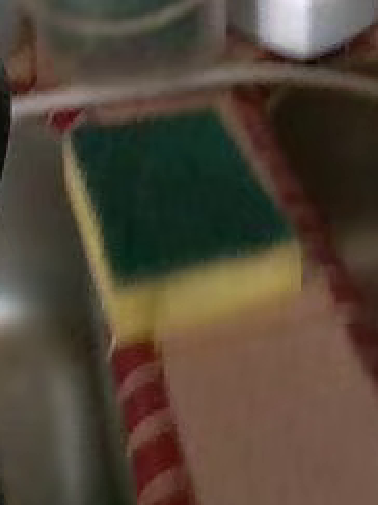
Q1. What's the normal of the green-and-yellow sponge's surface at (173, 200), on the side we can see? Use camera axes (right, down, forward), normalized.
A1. x=-0.05, y=-0.70, z=-0.71

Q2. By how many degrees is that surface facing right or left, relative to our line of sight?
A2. Left by 5°.

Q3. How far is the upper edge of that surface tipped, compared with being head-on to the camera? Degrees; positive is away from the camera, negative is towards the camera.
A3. 48

